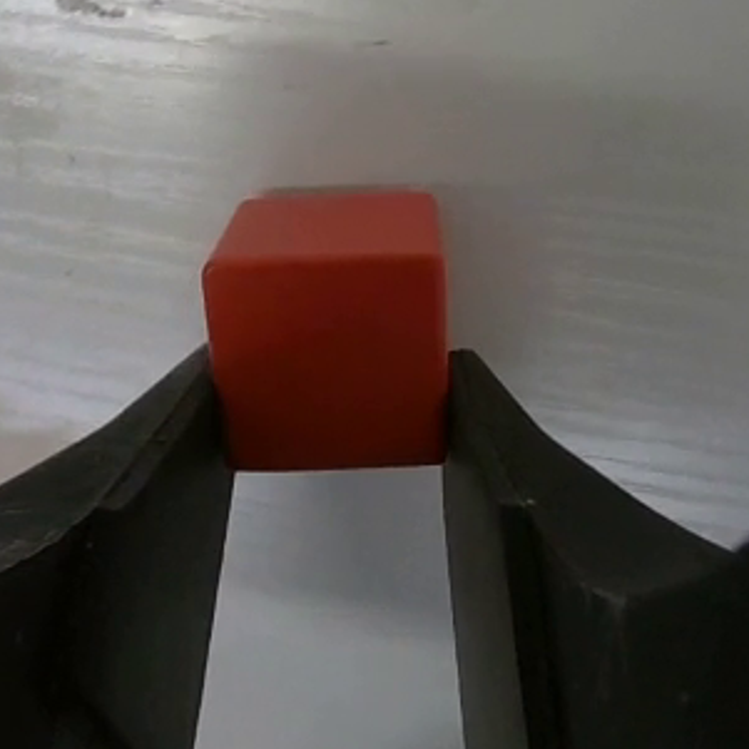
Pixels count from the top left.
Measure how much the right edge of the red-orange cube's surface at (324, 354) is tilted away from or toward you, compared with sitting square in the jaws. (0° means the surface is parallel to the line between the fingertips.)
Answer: Away by 1°.
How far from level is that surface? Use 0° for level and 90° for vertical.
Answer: 2°.
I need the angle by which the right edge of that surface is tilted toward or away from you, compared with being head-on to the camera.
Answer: Toward by 3°.
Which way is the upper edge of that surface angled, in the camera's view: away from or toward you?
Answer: Toward.
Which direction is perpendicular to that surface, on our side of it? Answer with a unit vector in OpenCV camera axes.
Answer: x=0.01, y=0.44, z=-0.90
